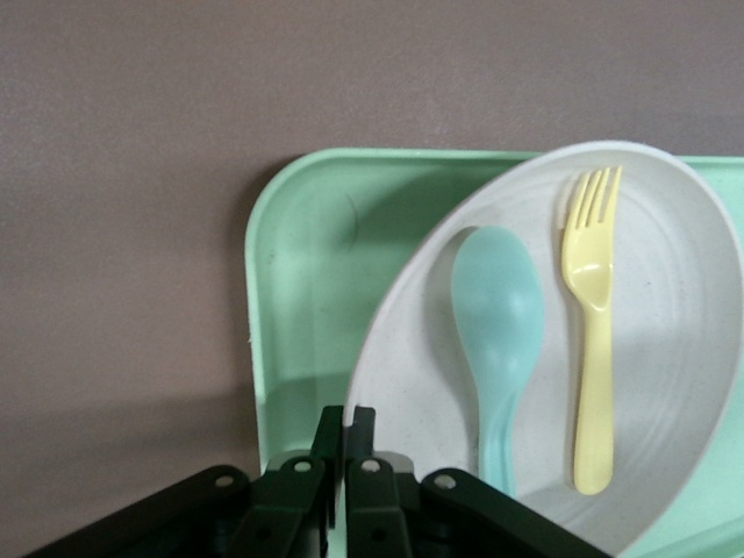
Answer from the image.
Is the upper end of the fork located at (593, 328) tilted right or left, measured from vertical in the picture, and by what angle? 3° left
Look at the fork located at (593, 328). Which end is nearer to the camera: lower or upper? The upper end
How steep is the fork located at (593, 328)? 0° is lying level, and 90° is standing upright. 2°
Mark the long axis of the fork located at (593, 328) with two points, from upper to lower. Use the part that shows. (584, 170) and (600, 496)
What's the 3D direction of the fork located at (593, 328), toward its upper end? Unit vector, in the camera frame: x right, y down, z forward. (-0.20, -0.93, -0.31)
